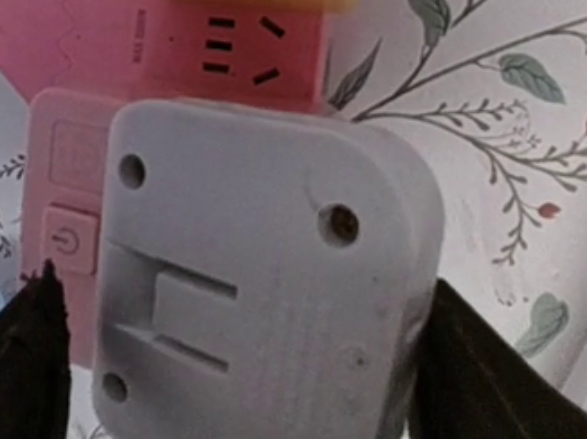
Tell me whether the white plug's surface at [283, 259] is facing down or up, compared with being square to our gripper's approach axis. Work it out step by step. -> Normal (right, down, forward): x=-0.39, y=0.21, z=-0.90
Fingers: x=-0.07, y=-0.72, z=0.69
Result: up
